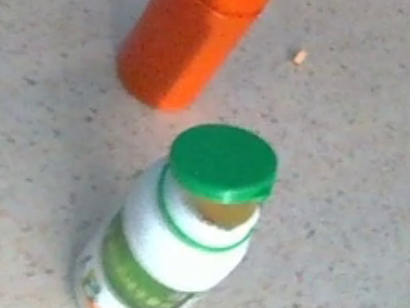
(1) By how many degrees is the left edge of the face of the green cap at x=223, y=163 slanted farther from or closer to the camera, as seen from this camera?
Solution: closer by 8 degrees
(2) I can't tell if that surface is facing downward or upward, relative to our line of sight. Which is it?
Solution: up
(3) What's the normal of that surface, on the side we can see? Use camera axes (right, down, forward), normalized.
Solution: (0.08, -0.79, -0.61)
